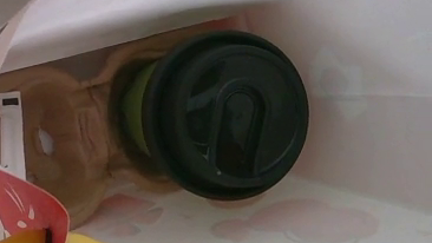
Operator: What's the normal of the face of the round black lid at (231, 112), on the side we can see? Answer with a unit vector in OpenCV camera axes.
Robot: x=0.40, y=0.16, z=-0.90
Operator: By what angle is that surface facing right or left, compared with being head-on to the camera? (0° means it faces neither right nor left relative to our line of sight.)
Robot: Right by 26°.
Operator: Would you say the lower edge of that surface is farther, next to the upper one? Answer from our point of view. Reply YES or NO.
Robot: YES
